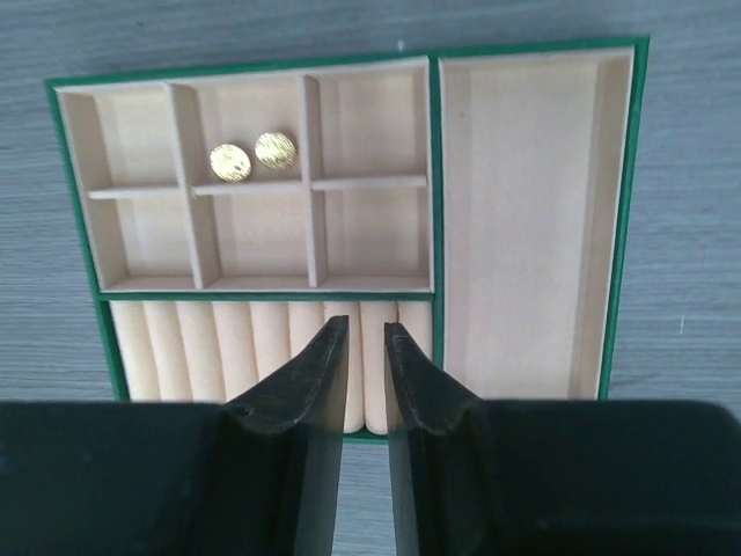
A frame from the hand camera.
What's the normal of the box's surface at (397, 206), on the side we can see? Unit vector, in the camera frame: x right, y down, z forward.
x=-0.11, y=0.27, z=-0.96
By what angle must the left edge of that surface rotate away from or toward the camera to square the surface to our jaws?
turn it toward the camera by 6 deg
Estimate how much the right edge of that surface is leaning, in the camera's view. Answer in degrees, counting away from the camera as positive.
-3
